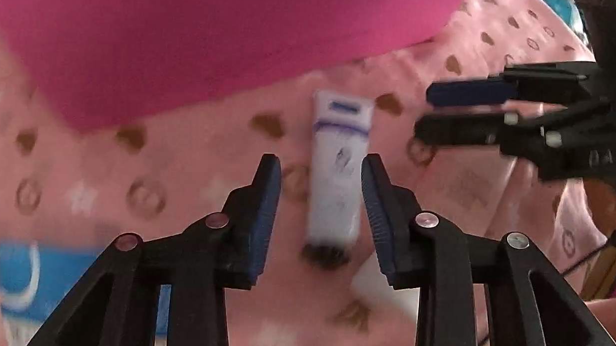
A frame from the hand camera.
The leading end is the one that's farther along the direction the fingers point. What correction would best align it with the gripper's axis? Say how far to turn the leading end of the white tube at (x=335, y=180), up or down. Turn it down by 39°
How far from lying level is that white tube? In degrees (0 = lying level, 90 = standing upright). 3°
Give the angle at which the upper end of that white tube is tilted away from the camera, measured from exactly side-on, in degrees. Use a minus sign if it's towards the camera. 19
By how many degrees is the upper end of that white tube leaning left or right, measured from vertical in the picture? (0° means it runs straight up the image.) Right by 2°
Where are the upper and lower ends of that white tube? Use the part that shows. (x=338, y=91) and (x=332, y=269)
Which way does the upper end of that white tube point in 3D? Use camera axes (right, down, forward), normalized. x=0.07, y=-0.94, z=0.32
